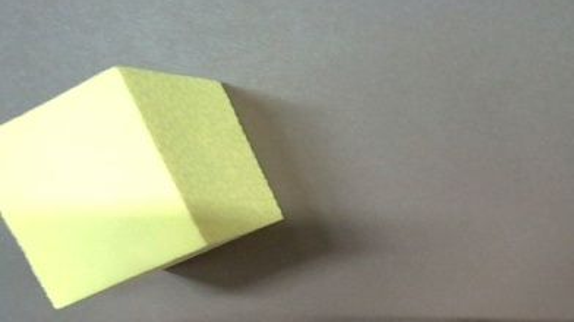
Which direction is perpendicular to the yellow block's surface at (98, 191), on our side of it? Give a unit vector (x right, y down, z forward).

[-0.38, 0.05, -0.92]

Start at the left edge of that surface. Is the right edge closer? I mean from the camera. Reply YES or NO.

YES

